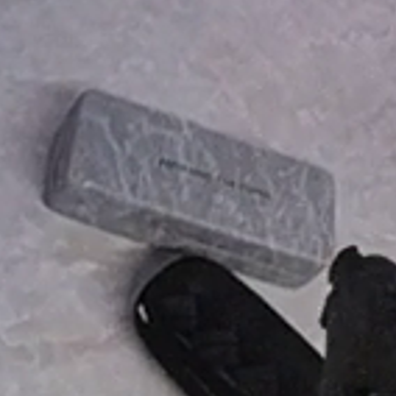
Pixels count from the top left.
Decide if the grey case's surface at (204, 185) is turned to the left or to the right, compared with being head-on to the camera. Right.
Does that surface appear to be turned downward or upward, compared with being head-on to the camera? Up.
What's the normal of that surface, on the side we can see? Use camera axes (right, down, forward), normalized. [0.45, -0.50, -0.74]
